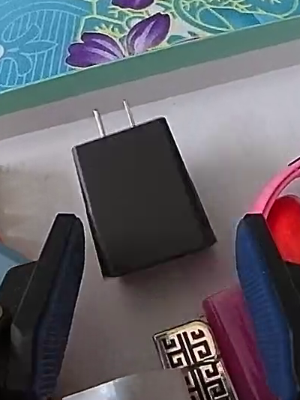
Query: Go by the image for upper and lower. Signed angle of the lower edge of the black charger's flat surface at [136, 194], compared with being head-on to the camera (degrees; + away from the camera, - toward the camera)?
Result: -28
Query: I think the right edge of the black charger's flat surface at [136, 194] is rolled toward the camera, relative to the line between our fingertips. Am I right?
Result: yes
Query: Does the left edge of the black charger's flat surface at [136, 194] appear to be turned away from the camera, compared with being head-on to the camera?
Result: yes
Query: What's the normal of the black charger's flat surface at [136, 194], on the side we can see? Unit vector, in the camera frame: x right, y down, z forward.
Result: (-0.17, -0.45, -0.88)
